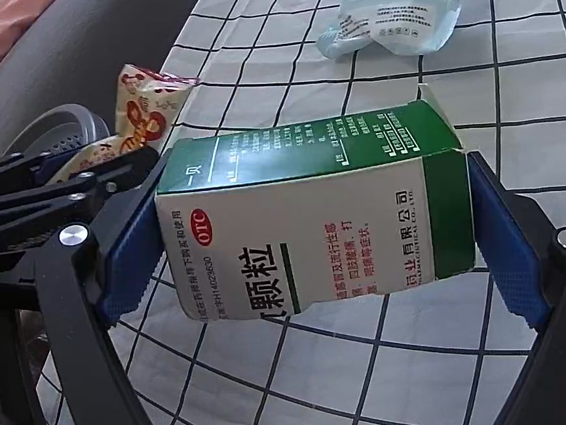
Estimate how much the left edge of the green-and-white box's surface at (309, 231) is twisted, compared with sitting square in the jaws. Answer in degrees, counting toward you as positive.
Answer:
3
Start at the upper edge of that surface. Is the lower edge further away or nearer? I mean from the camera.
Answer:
Further away.
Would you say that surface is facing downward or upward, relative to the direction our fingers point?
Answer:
Up.
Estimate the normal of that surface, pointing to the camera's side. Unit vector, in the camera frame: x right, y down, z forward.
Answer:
x=-0.04, y=0.27, z=-0.96
